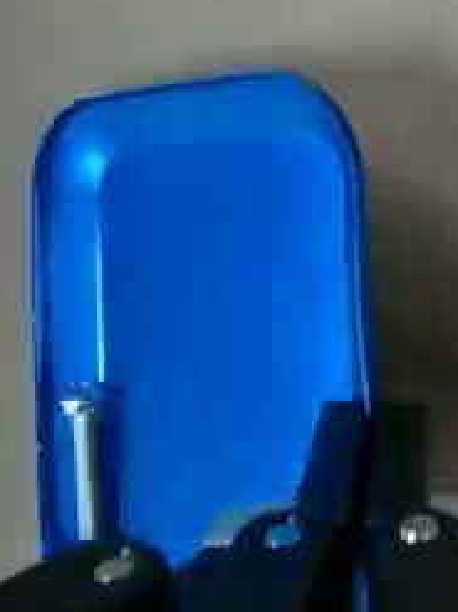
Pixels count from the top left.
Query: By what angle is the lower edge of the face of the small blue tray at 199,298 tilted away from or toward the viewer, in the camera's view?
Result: 6° away.
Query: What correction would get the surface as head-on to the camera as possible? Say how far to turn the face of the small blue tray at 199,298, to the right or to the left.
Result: Turn it 22° right.
